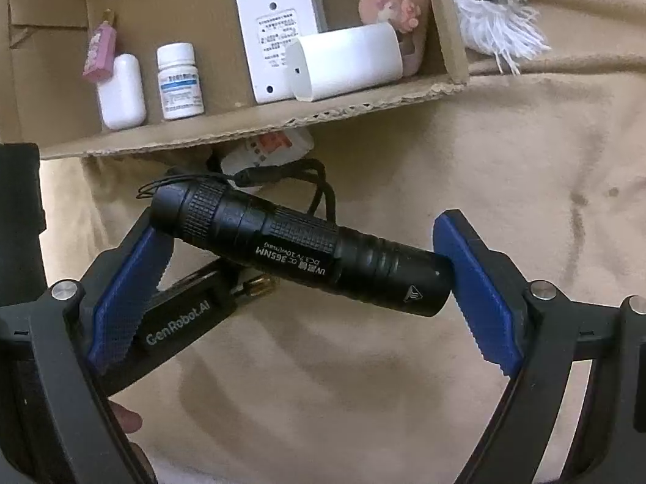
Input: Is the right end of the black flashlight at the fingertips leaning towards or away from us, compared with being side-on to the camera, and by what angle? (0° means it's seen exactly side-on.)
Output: 0°
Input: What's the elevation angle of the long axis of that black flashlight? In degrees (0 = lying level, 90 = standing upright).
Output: 23°
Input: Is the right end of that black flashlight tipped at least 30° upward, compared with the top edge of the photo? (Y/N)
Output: N
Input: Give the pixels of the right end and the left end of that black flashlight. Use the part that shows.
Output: <452, 292> and <142, 186>
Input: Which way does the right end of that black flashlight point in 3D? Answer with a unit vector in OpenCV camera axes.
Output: x=0.95, y=0.32, z=0.07
